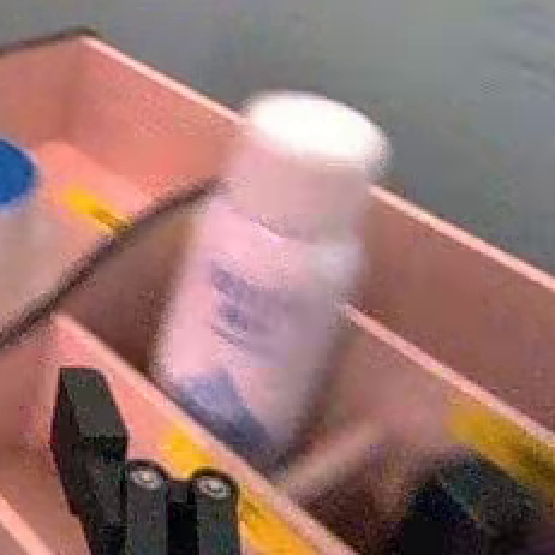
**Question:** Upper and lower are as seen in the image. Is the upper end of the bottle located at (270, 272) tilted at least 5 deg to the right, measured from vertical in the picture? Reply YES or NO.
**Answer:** YES

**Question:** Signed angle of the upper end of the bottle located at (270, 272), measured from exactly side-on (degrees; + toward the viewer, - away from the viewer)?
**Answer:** 29

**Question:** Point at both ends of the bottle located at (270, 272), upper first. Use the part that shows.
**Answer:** (330, 99) and (210, 445)

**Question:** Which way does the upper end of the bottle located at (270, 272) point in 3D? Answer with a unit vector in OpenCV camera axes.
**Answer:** [0.30, -0.83, -0.47]

